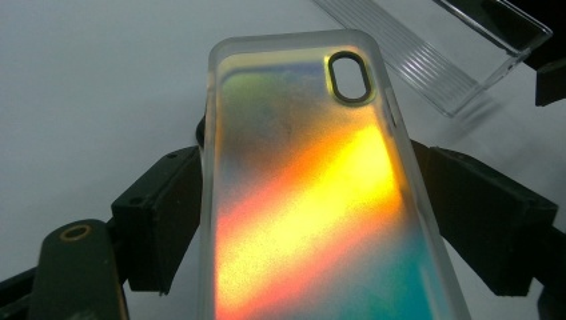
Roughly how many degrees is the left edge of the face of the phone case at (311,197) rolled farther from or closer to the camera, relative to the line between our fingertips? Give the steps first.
Normal (right, down, forward): (-0.04, -0.44, -0.90)
Line between the fingertips: (1.00, 0.00, 0.00)
Result: farther by 2 degrees
